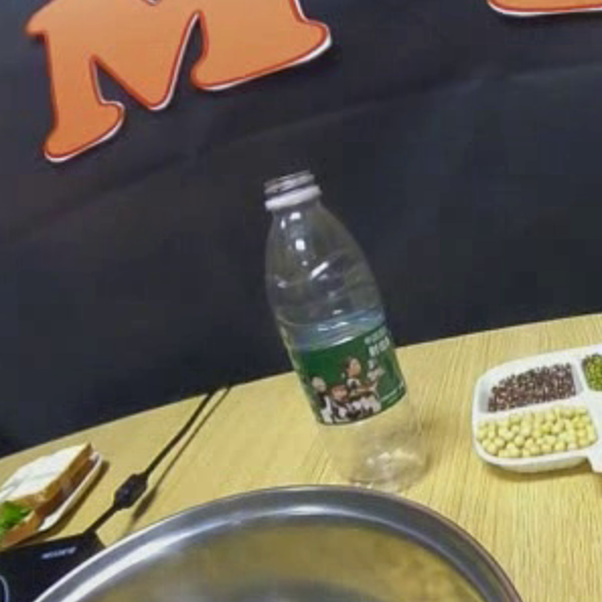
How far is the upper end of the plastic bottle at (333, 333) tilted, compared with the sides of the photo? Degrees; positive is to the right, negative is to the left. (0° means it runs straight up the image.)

-18

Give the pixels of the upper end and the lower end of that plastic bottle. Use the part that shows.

(288, 175) and (389, 491)

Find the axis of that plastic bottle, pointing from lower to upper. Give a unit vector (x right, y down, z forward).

[-0.29, -0.95, -0.07]

